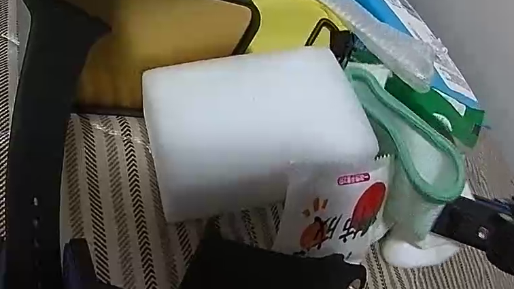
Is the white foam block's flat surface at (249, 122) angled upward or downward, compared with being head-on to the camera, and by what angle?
19 deg upward
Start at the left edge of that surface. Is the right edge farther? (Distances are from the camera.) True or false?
true
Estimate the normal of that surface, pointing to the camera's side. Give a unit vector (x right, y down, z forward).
(0.17, -0.27, -0.95)
